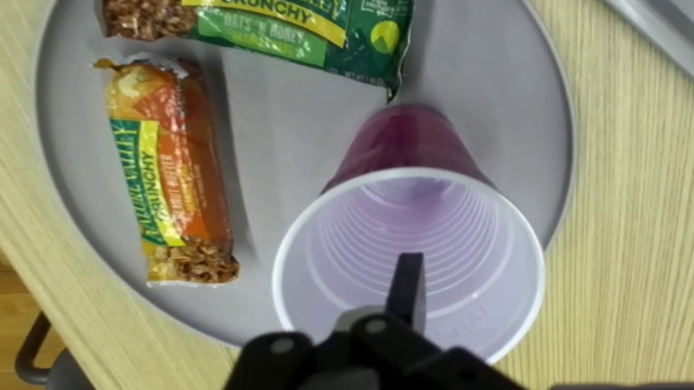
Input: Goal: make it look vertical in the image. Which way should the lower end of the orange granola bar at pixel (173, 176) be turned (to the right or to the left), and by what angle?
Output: turn it 10 degrees left
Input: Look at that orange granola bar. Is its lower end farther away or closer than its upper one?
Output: farther away
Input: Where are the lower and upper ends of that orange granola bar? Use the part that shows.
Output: (193, 289) and (151, 57)
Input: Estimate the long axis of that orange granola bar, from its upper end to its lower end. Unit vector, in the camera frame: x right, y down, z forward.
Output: [0.01, 0.90, 0.43]
